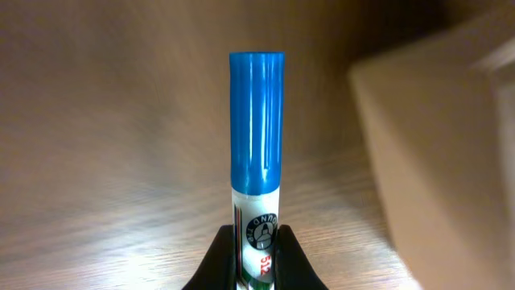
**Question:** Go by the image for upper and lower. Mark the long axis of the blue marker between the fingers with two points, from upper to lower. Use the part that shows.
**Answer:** column 257, row 52 and column 254, row 288

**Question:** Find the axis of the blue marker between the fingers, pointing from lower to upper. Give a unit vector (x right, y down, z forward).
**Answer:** x=0.02, y=-0.97, z=-0.25

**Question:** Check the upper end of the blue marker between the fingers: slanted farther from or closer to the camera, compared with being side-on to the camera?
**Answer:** Closer.

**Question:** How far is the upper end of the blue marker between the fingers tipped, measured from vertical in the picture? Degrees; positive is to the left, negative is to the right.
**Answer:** -1

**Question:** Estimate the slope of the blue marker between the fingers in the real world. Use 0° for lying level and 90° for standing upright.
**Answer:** 2 degrees.

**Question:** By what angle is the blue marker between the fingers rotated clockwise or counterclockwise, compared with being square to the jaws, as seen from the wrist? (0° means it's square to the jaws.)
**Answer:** 0 degrees.

